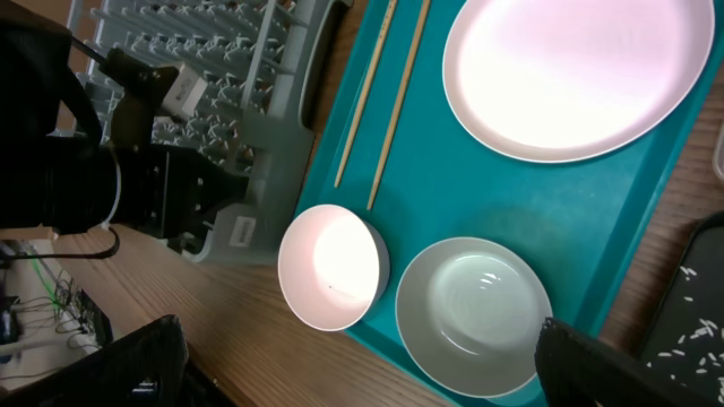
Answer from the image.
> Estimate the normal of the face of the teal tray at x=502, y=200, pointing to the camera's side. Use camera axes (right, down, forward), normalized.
[-0.51, -0.10, -0.86]
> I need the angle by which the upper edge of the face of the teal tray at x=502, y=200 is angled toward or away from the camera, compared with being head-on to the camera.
6 degrees away from the camera
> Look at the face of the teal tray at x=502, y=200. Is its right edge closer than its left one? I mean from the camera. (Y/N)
Y
